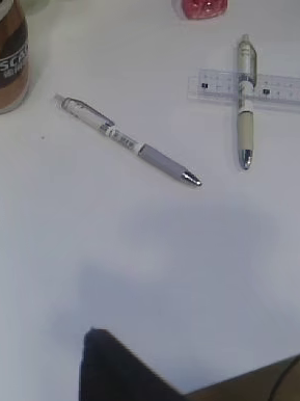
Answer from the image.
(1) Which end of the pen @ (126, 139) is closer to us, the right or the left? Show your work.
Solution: Ends: right (199, 186); left (56, 94)
Axis, left to right (right, down, forward): x=0.79, y=0.58, z=-0.18
Result: Right
